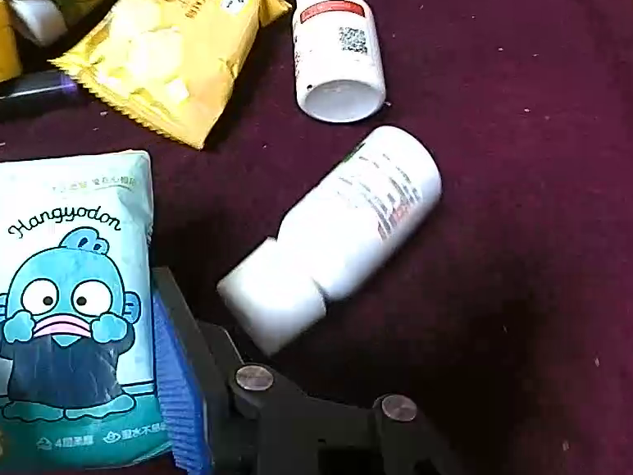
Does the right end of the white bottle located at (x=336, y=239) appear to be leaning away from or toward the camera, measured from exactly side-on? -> Away from the camera
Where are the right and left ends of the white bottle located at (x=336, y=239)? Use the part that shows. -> (x=423, y=146) and (x=241, y=325)
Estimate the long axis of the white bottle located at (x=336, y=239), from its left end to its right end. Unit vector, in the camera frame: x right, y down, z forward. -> x=0.71, y=-0.64, z=0.28
